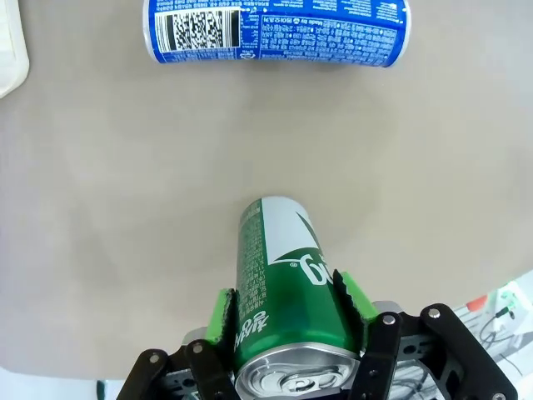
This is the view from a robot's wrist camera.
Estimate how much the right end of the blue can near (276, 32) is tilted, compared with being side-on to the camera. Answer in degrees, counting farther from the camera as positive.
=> 3
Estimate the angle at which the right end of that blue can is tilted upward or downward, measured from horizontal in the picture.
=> 0 degrees
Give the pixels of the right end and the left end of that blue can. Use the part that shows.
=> (409, 44) and (144, 42)
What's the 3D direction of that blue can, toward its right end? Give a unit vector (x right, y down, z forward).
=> [1.00, -0.02, 0.01]
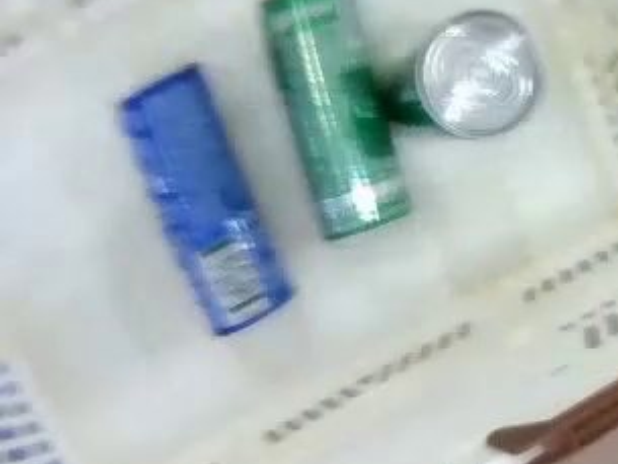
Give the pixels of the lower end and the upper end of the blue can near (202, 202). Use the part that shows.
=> (258, 319) and (154, 82)
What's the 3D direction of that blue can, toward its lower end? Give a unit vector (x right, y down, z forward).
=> [0.43, 0.90, 0.08]
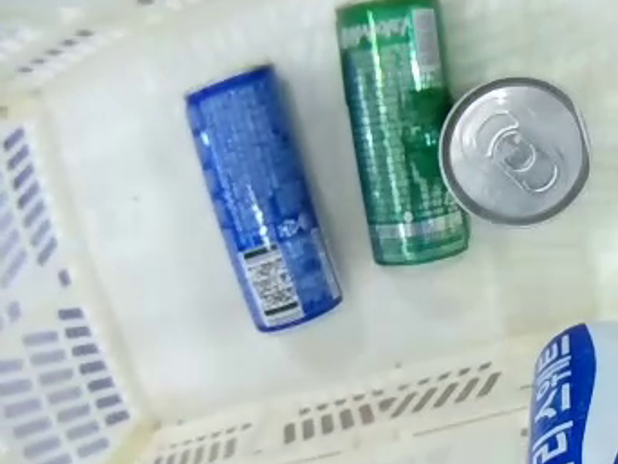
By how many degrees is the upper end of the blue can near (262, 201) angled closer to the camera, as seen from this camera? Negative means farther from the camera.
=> 3
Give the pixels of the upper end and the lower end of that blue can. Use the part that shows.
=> (233, 75) and (298, 325)
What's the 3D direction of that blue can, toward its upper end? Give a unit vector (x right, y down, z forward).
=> [-0.27, -0.96, -0.12]
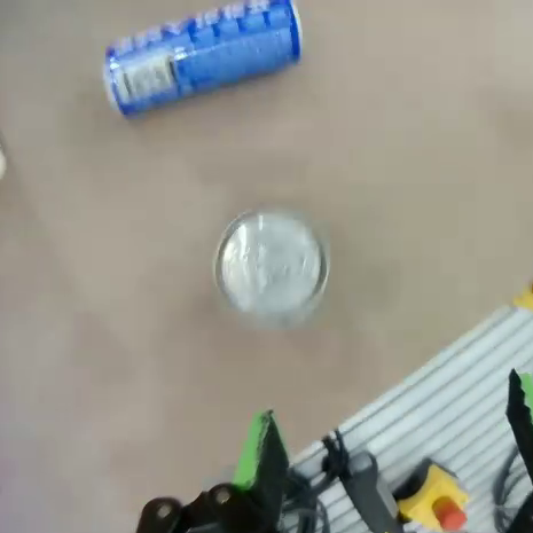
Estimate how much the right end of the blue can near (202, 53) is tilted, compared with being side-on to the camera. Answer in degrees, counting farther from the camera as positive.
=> -1
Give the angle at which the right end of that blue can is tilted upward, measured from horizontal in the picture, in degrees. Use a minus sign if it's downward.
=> 17
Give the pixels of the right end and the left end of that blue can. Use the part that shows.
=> (301, 28) and (106, 88)
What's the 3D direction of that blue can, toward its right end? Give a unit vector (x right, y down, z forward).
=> [0.95, -0.31, -0.01]
